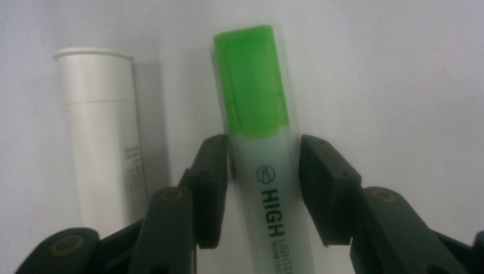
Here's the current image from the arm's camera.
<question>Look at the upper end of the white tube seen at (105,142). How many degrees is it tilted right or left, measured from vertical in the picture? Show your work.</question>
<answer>Ends: upper (94,48); lower (115,233)
Result: left by 6°</answer>
